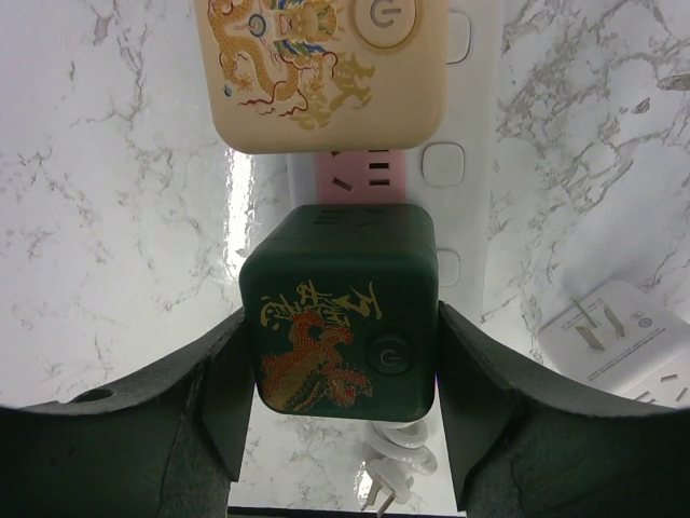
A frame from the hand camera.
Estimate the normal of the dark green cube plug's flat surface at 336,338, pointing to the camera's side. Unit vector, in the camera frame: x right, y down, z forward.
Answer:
(-0.15, 0.38, -0.91)
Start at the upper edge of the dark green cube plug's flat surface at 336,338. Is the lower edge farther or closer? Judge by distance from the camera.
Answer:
farther
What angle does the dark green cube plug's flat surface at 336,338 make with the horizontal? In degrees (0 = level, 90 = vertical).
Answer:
12 deg
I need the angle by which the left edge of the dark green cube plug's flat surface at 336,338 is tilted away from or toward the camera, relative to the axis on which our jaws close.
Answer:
8 deg away
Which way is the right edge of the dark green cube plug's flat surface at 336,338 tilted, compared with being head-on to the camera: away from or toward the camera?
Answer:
toward
